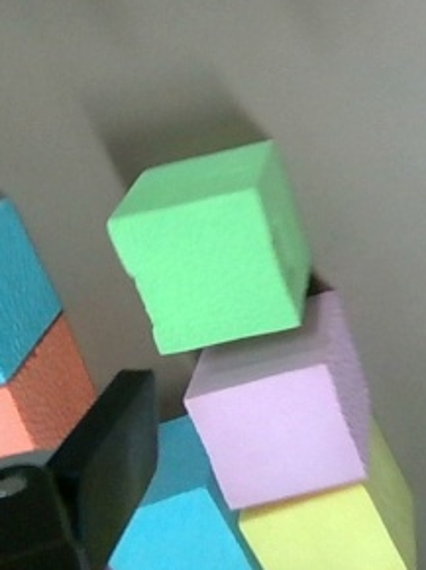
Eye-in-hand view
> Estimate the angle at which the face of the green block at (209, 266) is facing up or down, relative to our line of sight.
26 degrees down
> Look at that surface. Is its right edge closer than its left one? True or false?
True
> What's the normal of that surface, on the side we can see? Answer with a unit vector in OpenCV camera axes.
x=-0.23, y=0.45, z=-0.86
